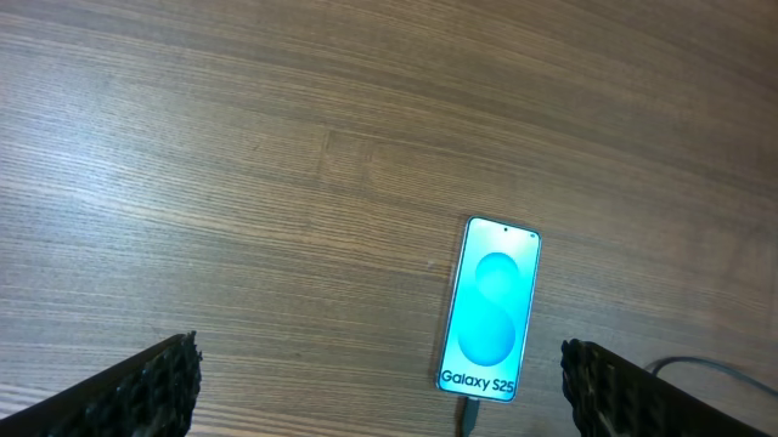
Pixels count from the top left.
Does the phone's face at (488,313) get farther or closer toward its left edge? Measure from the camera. closer
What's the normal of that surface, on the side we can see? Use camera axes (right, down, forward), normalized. (0.17, -0.12, -0.98)
